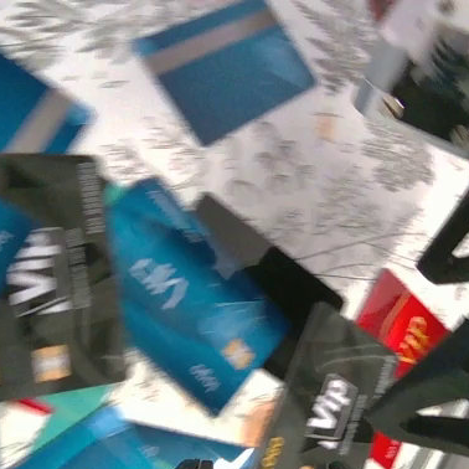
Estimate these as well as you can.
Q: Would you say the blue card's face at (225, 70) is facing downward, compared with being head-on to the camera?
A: no
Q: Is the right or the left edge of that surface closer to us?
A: left
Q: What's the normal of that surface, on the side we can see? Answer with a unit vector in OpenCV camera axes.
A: (0.46, -0.30, -0.84)
